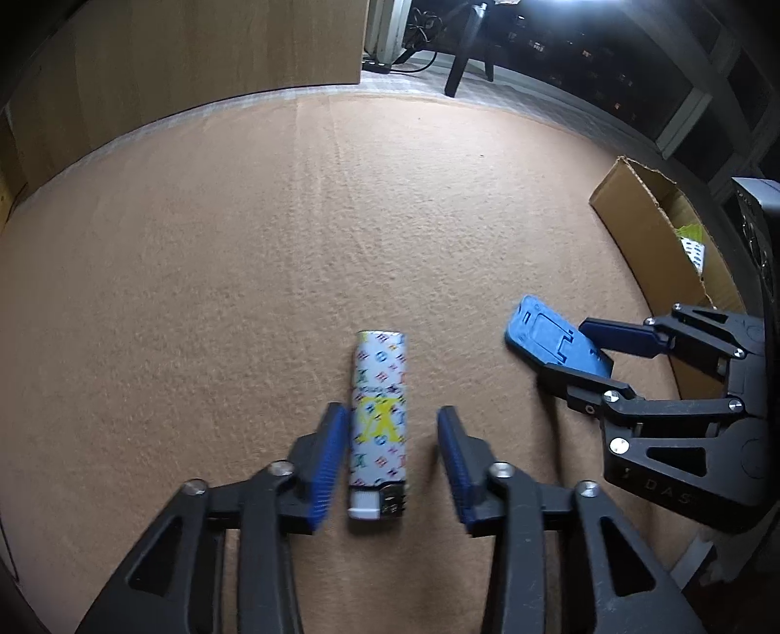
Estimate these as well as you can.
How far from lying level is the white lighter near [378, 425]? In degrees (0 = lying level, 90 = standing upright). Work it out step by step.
Ends: upper [379, 330]; lower [378, 520]
Axis, lower to upper (right, down, forward): [0.00, -0.90, 0.44]
Up: [0.14, -0.44, -0.88]
Result: 1°
